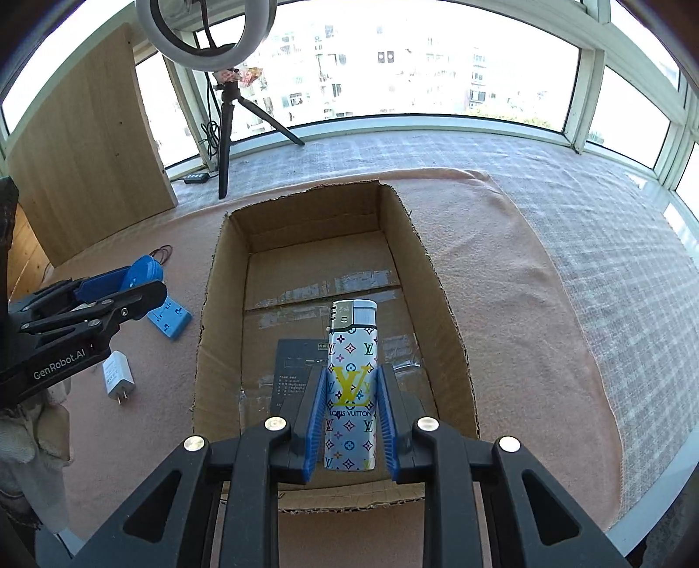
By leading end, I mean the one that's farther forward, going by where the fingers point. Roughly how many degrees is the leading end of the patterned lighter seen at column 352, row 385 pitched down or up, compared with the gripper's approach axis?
Up by 53°.
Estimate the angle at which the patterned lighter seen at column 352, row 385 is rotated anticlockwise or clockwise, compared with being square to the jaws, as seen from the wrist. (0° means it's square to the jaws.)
Clockwise by 2°.
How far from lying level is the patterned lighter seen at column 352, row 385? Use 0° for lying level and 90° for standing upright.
10°.
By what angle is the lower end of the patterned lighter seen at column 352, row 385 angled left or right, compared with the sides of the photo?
Left by 1°.
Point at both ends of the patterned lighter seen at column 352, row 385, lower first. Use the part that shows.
column 350, row 471 and column 355, row 299
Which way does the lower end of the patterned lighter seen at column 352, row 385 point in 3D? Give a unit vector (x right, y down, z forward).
(-0.03, 0.90, -0.43)
